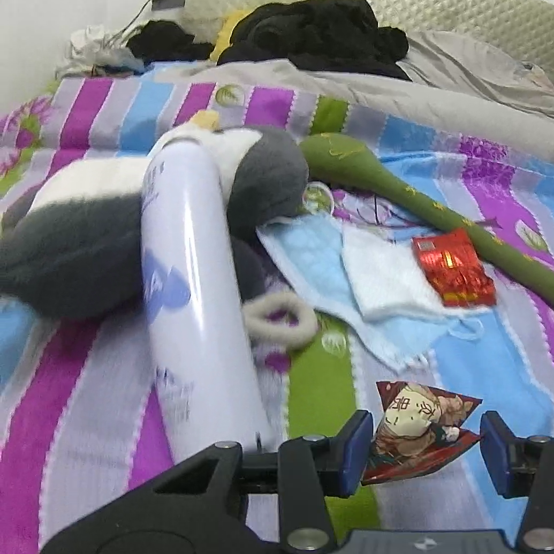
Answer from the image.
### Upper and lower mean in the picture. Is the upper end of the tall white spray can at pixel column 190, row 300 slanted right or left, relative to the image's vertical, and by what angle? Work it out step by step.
Ends: upper column 180, row 140; lower column 225, row 457
Result: 8° left.

